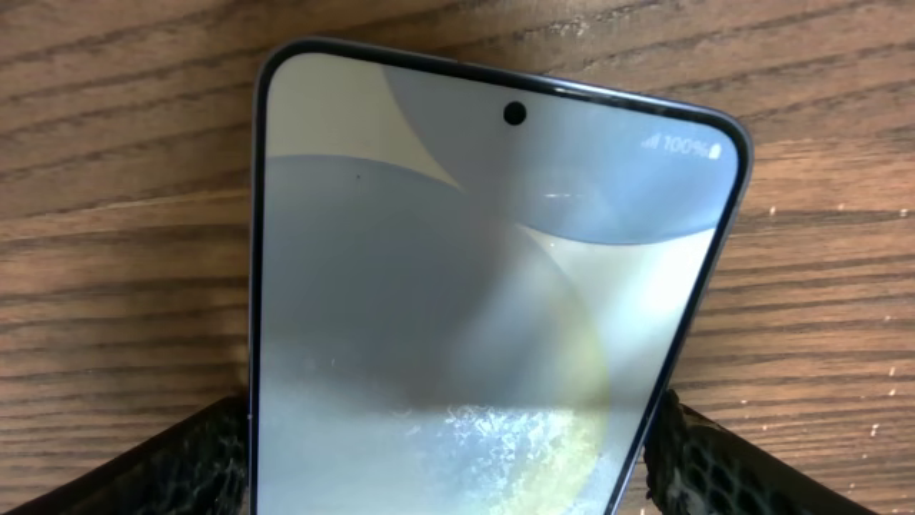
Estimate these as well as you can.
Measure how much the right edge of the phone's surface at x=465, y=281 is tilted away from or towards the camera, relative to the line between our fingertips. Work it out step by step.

Normal (right, down, forward): (0.02, 0.35, -0.94)
Line between the fingertips: (1.00, 0.01, 0.00)
Result: Away by 1°.

